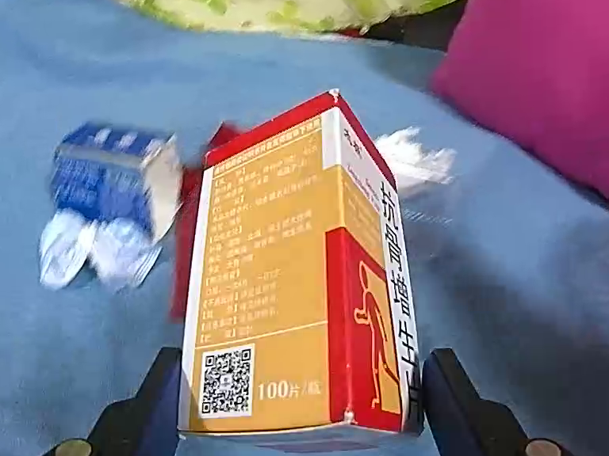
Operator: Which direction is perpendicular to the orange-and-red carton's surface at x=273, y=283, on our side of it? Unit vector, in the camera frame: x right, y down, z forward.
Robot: [-0.52, -0.49, -0.70]
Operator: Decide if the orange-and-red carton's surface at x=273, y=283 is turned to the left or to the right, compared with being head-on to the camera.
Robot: to the left
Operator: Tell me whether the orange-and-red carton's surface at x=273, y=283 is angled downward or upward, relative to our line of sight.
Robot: upward
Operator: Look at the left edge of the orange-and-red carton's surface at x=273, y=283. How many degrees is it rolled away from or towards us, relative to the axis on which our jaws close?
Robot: 32° away from us
